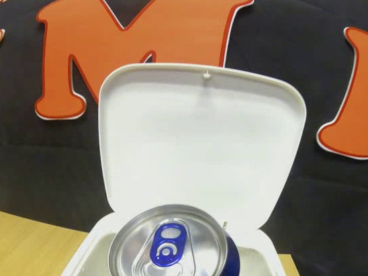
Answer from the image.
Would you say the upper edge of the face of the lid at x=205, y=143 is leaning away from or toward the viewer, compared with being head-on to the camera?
toward the viewer
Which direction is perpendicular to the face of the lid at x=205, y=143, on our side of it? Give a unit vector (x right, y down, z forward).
[-0.11, 0.30, -0.95]
